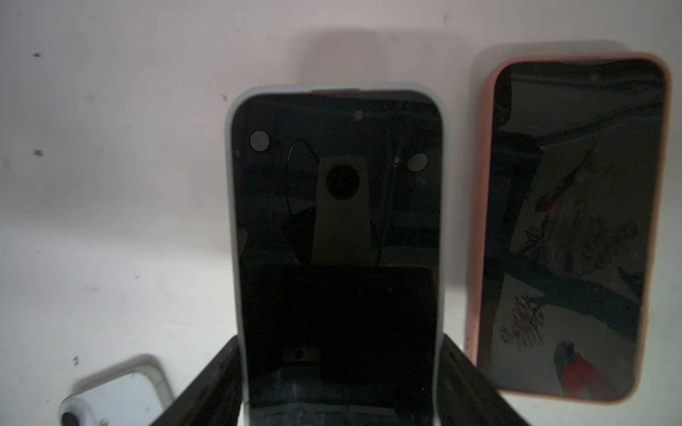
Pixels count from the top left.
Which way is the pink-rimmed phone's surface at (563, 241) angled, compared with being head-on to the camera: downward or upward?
down
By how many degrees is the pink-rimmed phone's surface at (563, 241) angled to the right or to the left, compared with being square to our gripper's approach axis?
8 degrees left
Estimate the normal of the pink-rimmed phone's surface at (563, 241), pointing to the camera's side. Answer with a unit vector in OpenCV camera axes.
(-0.11, 0.09, -0.99)
